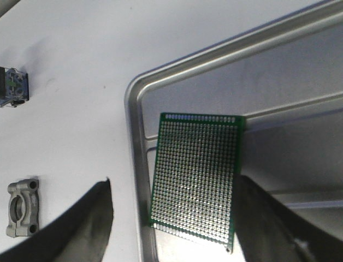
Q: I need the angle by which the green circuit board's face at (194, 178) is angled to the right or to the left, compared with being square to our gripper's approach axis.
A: Left by 35 degrees.
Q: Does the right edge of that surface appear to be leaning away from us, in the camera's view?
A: No.
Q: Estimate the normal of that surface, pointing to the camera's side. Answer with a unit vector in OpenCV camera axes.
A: x=-0.53, y=-0.08, z=-0.85
